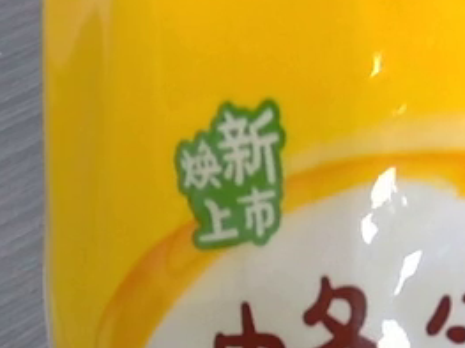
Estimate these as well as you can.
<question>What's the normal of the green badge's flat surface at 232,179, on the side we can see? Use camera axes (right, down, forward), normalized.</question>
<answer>(-0.26, -0.03, -0.97)</answer>
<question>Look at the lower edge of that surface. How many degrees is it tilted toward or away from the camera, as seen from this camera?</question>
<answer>Toward the camera by 1 degree</answer>
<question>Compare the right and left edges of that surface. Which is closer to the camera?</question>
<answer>The right edge</answer>
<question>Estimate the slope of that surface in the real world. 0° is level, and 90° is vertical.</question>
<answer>31 degrees</answer>
